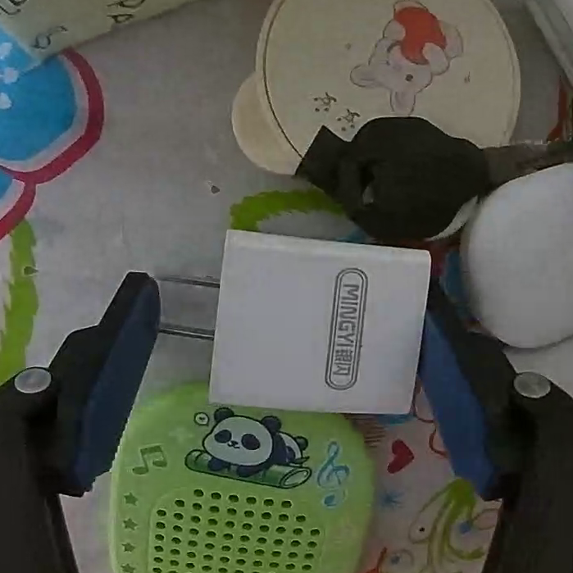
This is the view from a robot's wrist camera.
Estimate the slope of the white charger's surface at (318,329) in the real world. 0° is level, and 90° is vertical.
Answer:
0 degrees.
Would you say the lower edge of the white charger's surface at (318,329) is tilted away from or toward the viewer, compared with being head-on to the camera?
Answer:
Away.
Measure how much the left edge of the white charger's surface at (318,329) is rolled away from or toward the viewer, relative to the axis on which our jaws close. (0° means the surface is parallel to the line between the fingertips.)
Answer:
2 degrees toward.
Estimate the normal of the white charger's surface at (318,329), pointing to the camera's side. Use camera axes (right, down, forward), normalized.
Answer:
[0.06, 0.12, -0.99]
